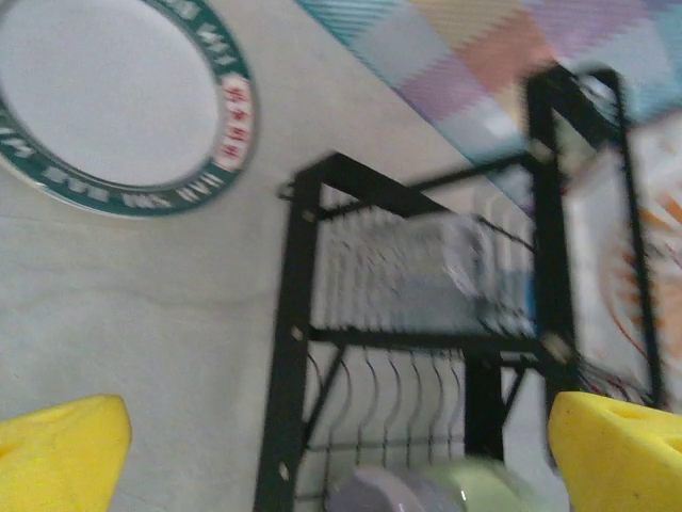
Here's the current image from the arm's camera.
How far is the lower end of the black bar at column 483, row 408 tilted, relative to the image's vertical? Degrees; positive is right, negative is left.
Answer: -1
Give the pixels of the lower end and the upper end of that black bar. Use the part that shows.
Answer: column 482, row 458 and column 483, row 360
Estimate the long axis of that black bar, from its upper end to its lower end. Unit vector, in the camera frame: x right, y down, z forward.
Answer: [-0.12, 0.94, -0.32]
